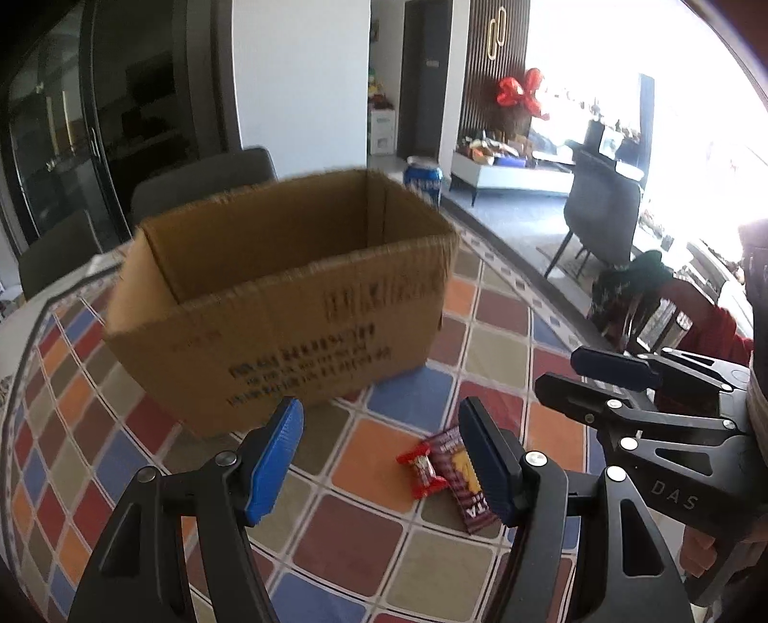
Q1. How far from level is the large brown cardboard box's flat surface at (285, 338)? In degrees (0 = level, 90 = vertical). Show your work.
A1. Normal (right, down, forward): [0.42, 0.66, -0.62]
Up: [0.04, -0.70, -0.71]
Result: 90°

